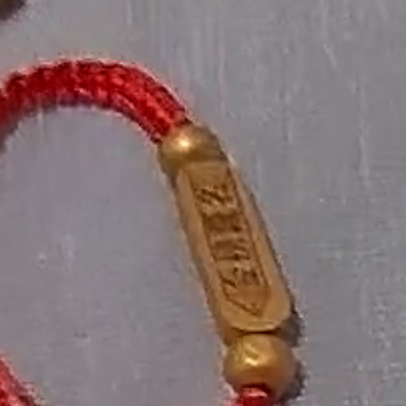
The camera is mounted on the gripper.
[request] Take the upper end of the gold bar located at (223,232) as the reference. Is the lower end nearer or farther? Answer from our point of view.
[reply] nearer
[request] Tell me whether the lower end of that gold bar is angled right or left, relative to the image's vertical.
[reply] right
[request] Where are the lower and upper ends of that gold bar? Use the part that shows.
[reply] (267,338) and (180,126)
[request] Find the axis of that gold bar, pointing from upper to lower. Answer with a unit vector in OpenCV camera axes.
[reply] x=0.29, y=0.69, z=-0.66
